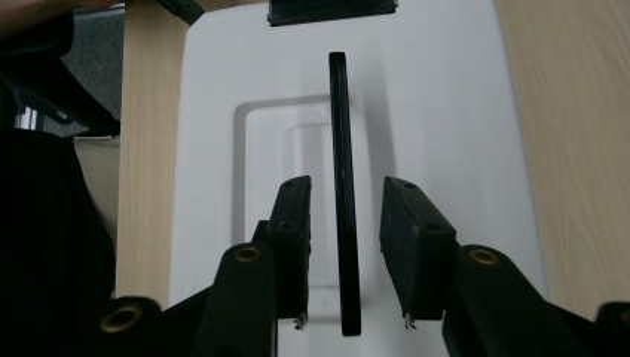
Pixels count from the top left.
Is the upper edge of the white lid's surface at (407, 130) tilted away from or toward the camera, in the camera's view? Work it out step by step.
Normal (right, down, forward): x=-0.16, y=-0.18, z=-0.97
Result: Away from the camera
